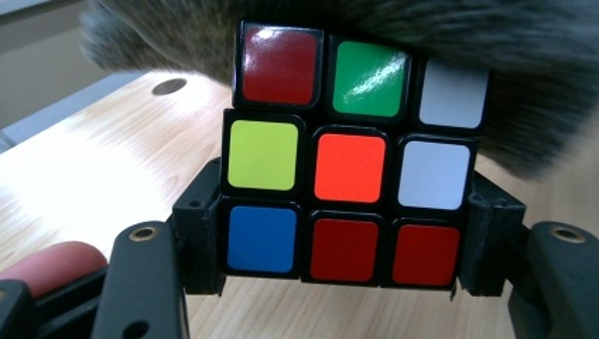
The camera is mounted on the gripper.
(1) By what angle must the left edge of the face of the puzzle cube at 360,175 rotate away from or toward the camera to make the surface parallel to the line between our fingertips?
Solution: turn it toward the camera by 1 degree
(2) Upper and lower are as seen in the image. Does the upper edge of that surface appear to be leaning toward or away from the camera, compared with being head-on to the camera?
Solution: toward
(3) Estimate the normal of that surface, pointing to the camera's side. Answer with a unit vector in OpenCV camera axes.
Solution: x=-0.01, y=0.13, z=-0.99
